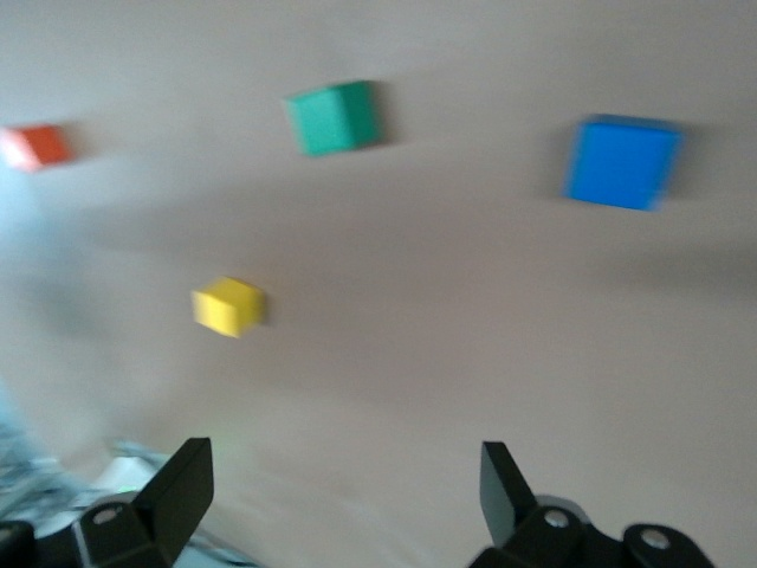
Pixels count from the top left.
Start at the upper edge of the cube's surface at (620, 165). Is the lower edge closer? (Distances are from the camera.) Nope
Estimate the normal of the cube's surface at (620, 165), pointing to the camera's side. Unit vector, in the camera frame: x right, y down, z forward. [-0.46, 0.40, -0.80]
